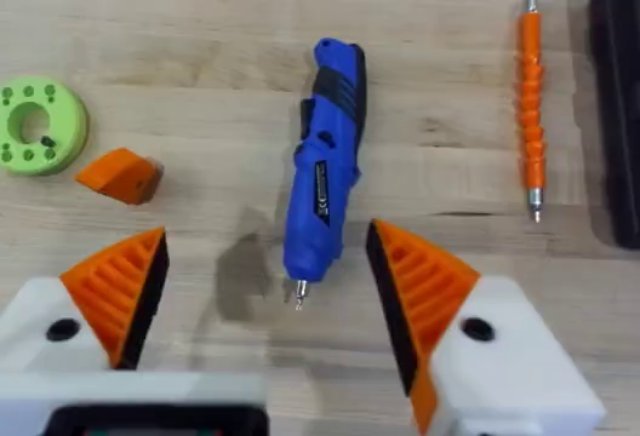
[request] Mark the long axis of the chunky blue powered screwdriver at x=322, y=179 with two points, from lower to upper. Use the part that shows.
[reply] x=299, y=309 and x=346, y=40
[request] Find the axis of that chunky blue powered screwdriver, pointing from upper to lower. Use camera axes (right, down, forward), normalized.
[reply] [-0.17, 0.97, -0.15]
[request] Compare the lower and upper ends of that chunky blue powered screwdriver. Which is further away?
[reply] upper
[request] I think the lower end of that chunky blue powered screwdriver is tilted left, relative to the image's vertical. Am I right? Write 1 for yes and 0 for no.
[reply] 1
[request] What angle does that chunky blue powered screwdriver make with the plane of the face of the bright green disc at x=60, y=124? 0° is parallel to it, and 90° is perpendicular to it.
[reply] 3 degrees
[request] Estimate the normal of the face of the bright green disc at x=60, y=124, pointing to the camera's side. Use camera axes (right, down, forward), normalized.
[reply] [0.11, -0.09, -0.99]
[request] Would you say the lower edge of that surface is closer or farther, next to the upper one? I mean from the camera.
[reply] closer
